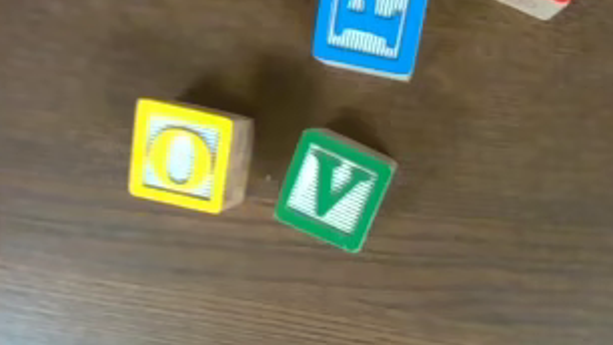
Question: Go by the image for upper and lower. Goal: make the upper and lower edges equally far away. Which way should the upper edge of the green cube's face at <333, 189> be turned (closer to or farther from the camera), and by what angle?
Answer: Turn it farther from the camera by 6 degrees

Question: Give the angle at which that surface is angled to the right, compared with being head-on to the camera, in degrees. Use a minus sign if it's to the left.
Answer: -7

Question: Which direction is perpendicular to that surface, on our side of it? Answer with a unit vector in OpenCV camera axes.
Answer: x=-0.16, y=0.08, z=-0.98

